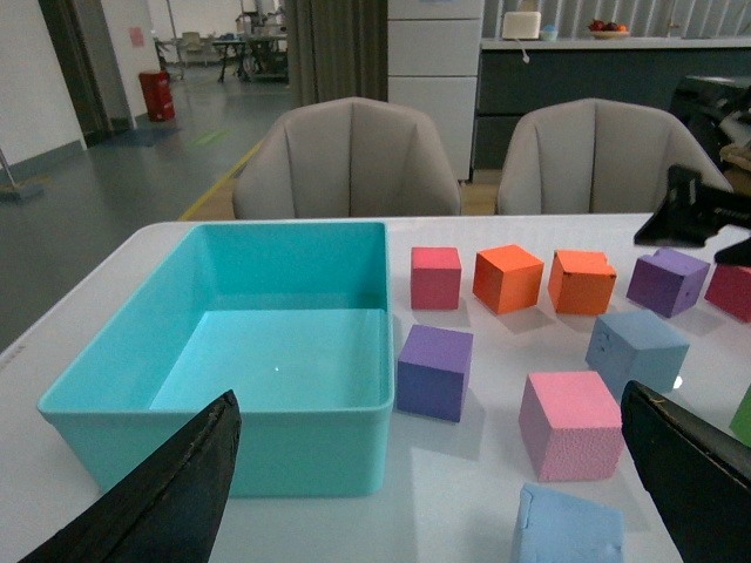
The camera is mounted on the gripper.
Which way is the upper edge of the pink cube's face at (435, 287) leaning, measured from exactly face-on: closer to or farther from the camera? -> Closer to the camera.
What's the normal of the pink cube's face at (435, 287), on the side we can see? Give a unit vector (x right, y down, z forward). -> x=-0.08, y=0.50, z=-0.86
